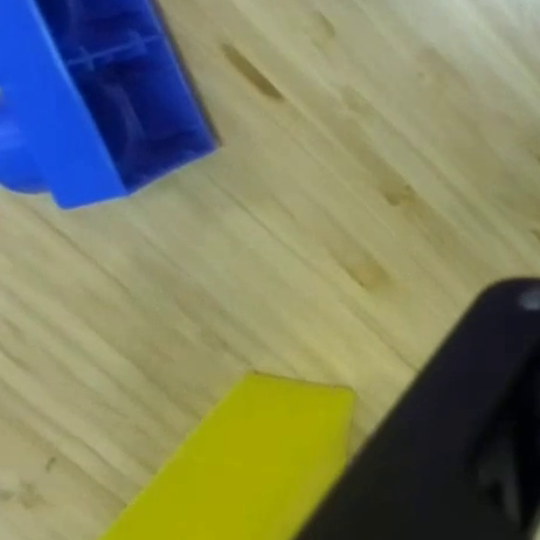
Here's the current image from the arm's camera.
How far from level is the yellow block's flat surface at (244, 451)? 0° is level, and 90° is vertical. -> 89°
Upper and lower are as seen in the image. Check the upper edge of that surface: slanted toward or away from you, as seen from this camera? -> away
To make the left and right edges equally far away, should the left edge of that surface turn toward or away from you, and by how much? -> turn it 3° away from me
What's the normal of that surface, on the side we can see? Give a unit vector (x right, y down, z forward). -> [0.08, -0.87, -0.49]
